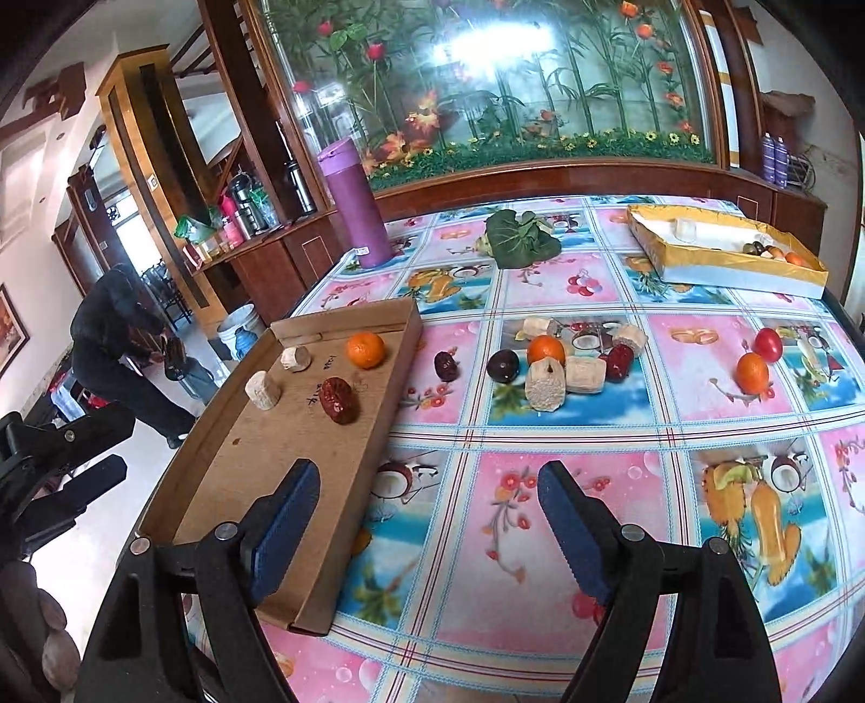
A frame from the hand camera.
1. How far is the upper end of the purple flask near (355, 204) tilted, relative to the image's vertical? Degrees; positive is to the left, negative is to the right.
21
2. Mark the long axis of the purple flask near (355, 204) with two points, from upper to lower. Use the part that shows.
(332, 143) and (379, 265)
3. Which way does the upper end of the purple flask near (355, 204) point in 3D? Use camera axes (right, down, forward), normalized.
(-0.27, -0.76, -0.59)
